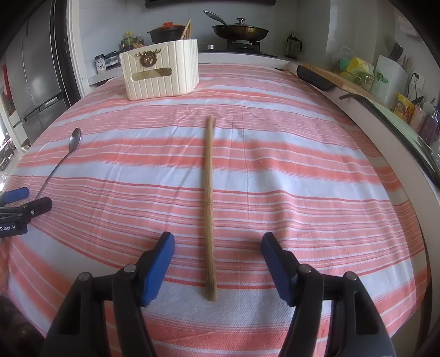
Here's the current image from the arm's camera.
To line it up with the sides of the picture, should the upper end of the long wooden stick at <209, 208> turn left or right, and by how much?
Turn it 1 degree right.
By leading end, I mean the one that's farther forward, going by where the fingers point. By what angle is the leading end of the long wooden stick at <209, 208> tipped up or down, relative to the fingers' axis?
36 degrees up.
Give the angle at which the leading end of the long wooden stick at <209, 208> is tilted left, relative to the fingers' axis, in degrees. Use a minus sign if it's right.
2
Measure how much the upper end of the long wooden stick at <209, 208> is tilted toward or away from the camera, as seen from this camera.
47 degrees away from the camera.
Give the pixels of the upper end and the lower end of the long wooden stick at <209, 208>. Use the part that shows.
<209, 116> and <210, 300>
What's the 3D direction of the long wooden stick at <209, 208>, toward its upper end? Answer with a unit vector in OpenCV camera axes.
[-0.05, -0.73, 0.69]
